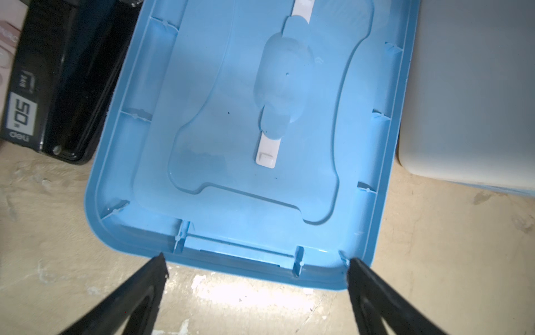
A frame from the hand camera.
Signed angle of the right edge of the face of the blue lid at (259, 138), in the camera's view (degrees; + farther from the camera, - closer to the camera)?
14
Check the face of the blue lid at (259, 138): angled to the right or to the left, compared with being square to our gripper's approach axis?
to the right
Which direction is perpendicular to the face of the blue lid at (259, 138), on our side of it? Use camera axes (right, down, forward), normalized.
[0.27, -0.01, -0.96]
